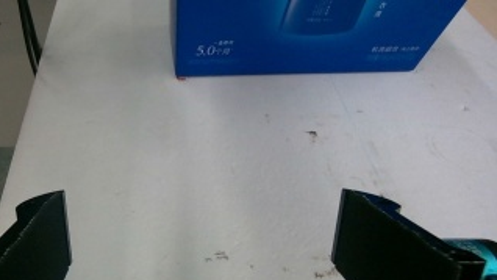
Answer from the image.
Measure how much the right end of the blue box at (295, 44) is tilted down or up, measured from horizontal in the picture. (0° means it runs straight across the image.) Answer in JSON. {"direction": "up", "degrees": 1}
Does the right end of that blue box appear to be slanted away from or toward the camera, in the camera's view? away
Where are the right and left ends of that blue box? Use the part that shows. (451, 43) and (172, 45)
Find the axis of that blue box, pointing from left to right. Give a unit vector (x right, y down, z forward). (0.96, -0.01, 0.28)
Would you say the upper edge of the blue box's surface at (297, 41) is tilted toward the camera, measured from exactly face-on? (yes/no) yes
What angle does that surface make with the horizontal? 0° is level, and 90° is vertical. 90°
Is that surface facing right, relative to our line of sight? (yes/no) yes
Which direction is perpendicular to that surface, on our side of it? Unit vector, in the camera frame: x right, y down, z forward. (0.19, 0.75, -0.63)
